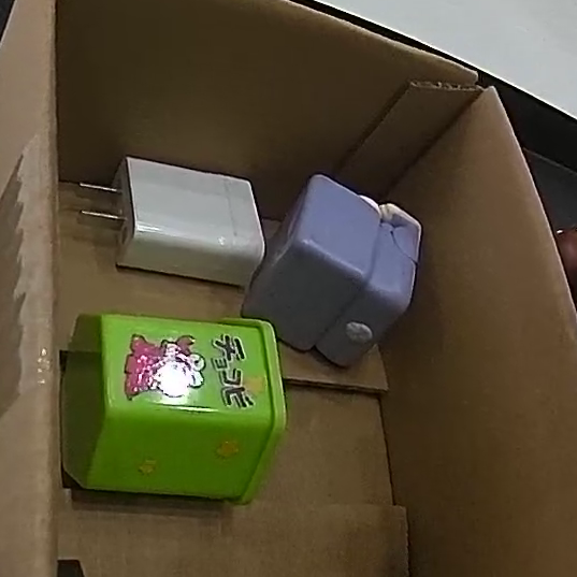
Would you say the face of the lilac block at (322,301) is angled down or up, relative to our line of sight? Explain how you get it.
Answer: Normal (right, down, forward): (-0.17, 0.63, -0.76)
Result: Down
